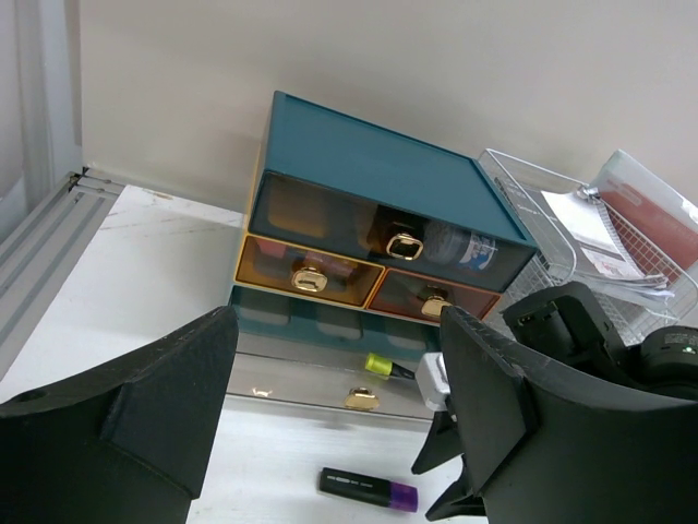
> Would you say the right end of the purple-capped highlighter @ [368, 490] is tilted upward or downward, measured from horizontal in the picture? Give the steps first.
Ends: right [418, 502]; left [319, 477]
Result: Down
